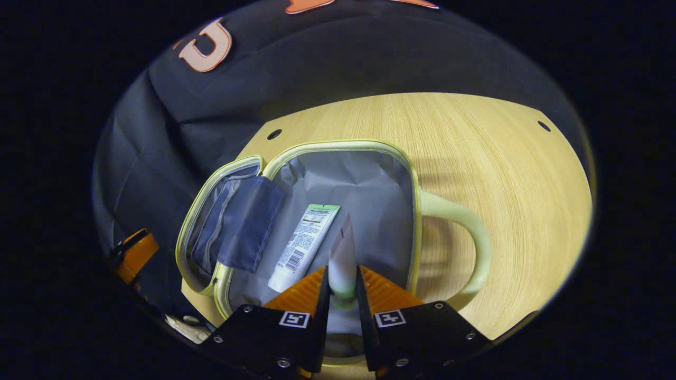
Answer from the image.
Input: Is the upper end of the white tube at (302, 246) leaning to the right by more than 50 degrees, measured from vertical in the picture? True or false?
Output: False
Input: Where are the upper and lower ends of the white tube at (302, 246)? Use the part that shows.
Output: (327, 200) and (277, 291)
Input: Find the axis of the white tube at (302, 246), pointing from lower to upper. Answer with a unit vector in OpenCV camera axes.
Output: x=0.39, y=-0.80, z=0.45
